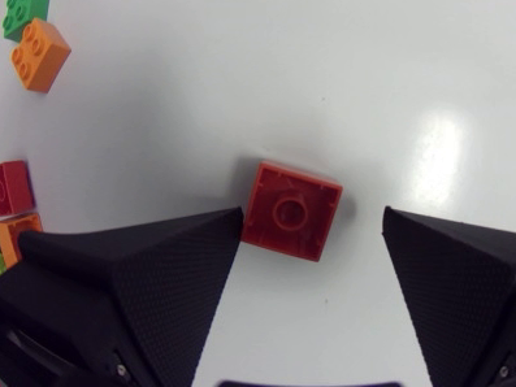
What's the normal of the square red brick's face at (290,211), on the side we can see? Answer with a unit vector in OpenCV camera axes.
(-0.23, 0.18, -0.96)
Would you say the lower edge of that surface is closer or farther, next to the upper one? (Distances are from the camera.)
farther
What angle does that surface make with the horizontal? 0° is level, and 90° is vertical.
5°
